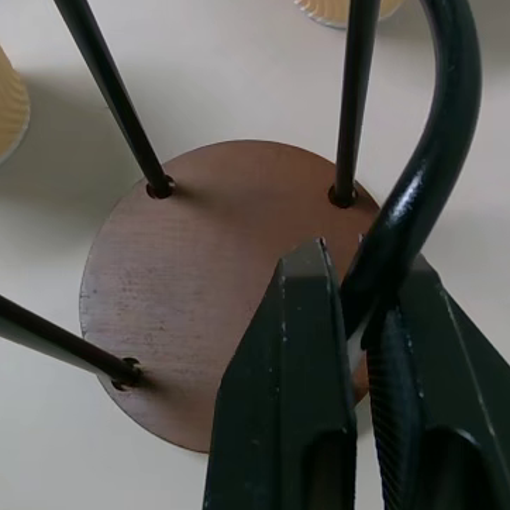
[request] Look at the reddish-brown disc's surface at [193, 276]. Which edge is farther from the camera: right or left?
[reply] left
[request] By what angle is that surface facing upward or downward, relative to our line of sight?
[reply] up by 17 degrees
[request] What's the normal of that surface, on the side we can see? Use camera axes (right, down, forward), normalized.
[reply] [-0.09, -0.31, -0.95]
